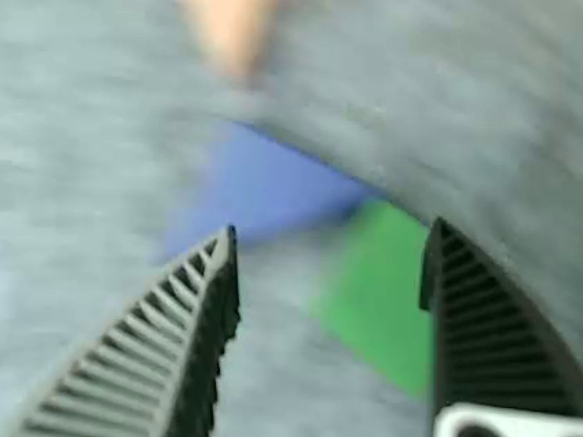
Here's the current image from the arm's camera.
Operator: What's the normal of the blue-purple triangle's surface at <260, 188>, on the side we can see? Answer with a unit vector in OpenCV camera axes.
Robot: x=-0.33, y=-0.14, z=-0.93
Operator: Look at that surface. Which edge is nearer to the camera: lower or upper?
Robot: the lower edge
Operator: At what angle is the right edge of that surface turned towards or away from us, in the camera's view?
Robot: towards us by 23 degrees
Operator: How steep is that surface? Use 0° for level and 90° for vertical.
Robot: 2 degrees
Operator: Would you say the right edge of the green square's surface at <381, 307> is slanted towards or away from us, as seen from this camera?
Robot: towards us
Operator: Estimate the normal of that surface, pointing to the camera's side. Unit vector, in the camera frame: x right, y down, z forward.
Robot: x=-0.34, y=-0.11, z=-0.93
